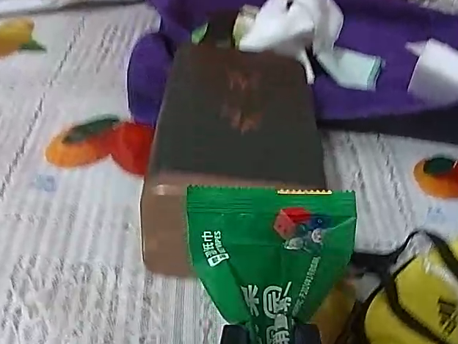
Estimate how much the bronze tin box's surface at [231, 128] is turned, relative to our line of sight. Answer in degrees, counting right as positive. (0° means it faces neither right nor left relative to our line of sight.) 10
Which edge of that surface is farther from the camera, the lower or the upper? The upper edge
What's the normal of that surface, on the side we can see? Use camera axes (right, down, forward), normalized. [0.10, -0.70, -0.71]
